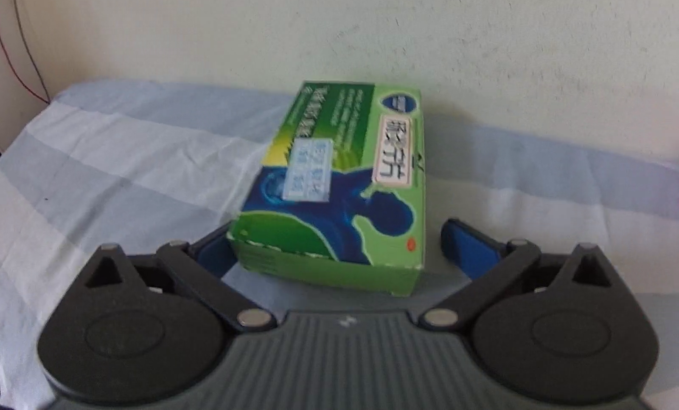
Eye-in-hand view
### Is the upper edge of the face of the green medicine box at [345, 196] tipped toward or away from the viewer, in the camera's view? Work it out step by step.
Normal (right, down, forward): (-0.03, -0.61, -0.79)
Result: Away from the viewer

